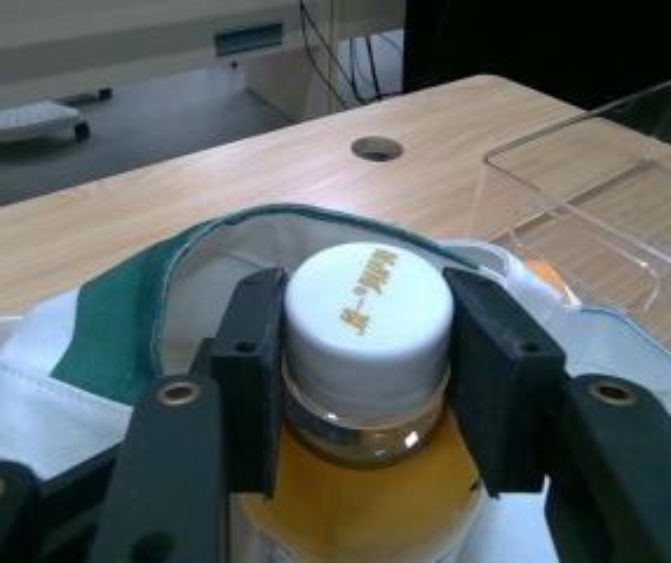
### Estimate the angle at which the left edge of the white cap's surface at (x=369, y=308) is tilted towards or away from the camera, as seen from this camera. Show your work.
Normal (right, down, forward): x=0.01, y=-0.76, z=-0.64
Result: towards by 5°

